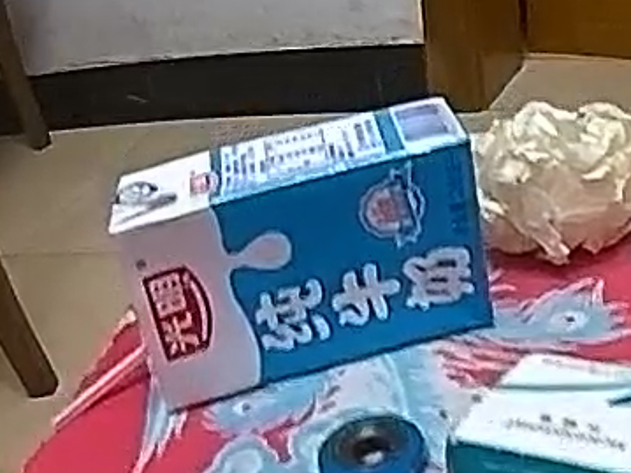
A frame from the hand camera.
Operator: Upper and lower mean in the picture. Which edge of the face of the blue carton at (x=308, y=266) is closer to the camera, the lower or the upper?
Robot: upper
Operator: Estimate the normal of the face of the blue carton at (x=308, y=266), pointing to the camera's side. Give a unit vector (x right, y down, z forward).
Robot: [0.11, 0.42, -0.90]
